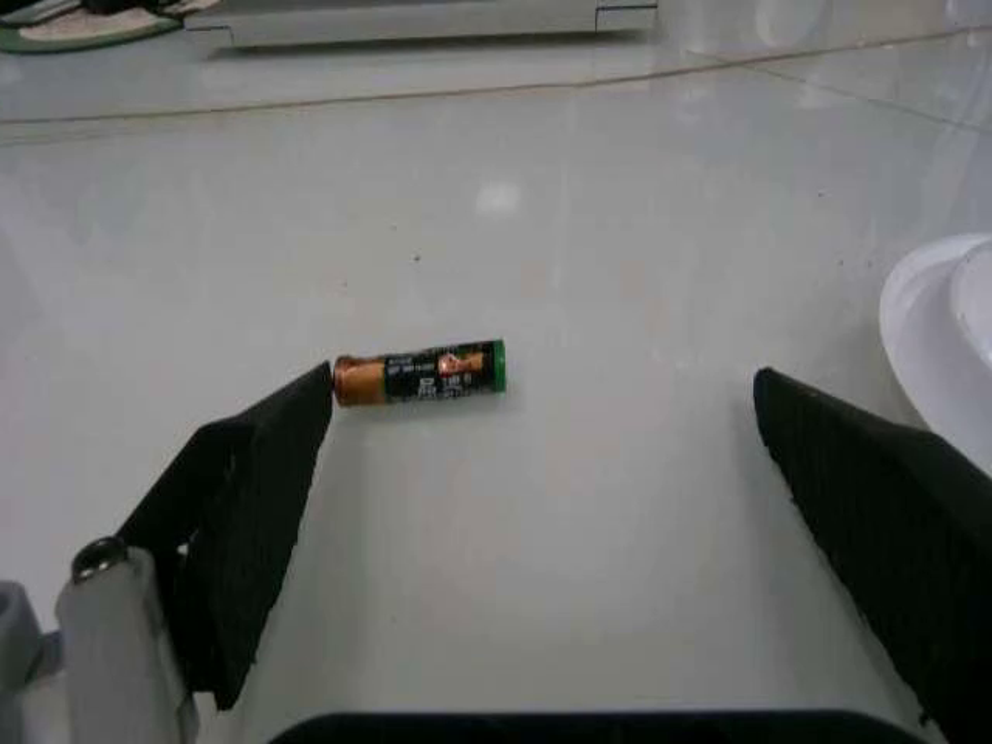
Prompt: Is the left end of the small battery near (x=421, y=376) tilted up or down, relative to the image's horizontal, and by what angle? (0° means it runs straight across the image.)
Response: down by 6 degrees

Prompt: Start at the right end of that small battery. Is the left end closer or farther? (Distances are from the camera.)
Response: farther

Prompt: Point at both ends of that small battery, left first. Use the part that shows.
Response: (x=334, y=386) and (x=505, y=367)

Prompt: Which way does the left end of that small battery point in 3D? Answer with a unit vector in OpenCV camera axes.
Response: [-0.99, 0.08, 0.08]

